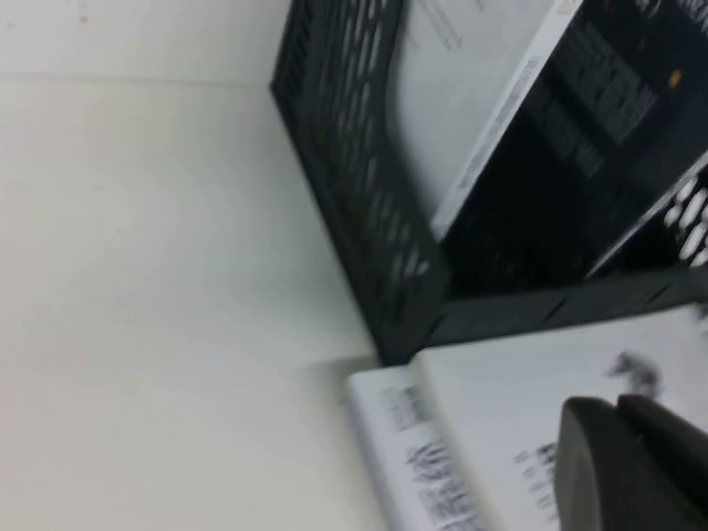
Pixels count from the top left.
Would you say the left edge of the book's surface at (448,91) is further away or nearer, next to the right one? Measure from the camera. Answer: Further away
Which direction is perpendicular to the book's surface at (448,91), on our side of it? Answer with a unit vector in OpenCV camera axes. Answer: x=-0.89, y=0.15, z=-0.43
